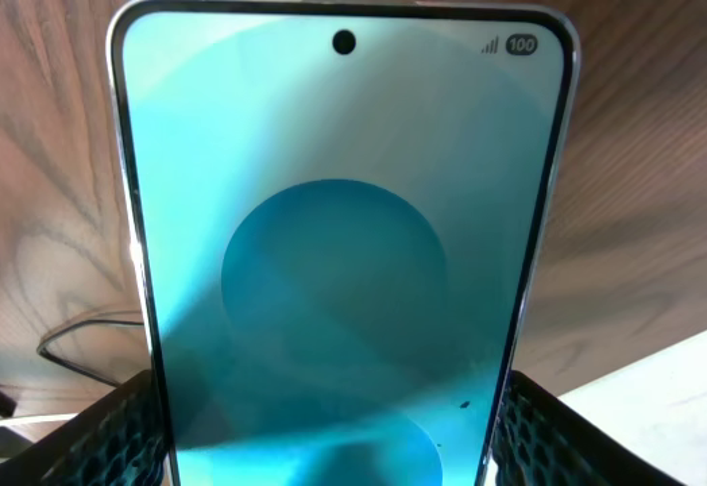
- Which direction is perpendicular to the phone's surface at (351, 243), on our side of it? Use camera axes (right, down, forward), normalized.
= (0.06, 0.38, -0.92)
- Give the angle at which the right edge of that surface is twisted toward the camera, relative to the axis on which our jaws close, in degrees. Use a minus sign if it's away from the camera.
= 0
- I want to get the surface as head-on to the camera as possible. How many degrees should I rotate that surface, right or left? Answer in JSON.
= {"turn": "left", "degrees": 3}
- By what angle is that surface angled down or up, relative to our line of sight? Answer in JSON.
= {"direction": "down", "degrees": 22}
